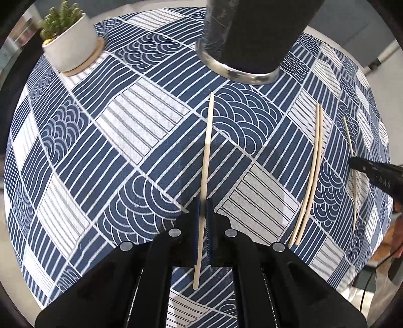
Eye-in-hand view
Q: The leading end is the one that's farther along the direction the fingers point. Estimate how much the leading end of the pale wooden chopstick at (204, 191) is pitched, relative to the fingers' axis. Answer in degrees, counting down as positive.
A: -64
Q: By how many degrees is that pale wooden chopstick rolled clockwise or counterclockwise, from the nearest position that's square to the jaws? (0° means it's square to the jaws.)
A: 5 degrees clockwise.
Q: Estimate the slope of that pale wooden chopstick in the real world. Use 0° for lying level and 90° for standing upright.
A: 0 degrees.
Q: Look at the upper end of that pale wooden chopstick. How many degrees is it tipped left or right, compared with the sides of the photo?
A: 4 degrees right.
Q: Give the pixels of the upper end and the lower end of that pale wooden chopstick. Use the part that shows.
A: (210, 92) and (196, 289)
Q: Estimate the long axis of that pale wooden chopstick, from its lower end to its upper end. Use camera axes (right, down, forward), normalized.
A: [0.07, -0.98, 0.19]
